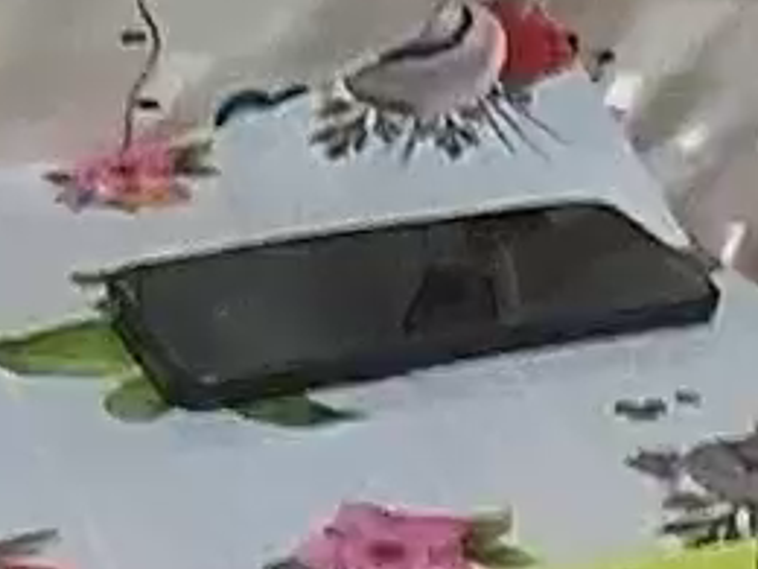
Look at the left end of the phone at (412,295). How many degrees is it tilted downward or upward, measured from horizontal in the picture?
Downward by 9°
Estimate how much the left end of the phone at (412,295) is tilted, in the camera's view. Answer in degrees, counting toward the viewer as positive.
23
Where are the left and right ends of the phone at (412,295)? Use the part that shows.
(114,346) and (712,256)
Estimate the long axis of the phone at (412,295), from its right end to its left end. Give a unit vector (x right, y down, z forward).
[-0.93, 0.13, -0.36]
